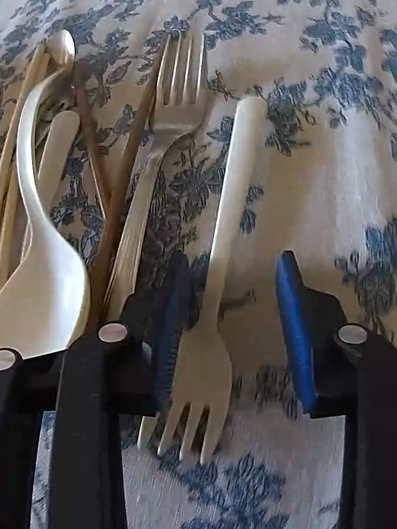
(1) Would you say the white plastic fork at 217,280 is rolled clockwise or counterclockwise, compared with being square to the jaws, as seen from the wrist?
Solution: Clockwise.
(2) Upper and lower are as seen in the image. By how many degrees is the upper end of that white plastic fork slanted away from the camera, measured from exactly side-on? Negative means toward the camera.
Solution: 16
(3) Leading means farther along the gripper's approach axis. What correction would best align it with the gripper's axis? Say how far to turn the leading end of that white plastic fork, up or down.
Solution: Turn it 46 degrees down.
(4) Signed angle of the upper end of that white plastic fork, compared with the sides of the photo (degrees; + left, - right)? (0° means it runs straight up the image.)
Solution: -10
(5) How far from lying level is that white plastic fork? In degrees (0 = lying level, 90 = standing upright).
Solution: 3 degrees.
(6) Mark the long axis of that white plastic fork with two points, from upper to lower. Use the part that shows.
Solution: 250,96 and 184,460
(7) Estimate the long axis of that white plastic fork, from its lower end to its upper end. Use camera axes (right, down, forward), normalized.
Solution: [0.19, -0.95, 0.25]
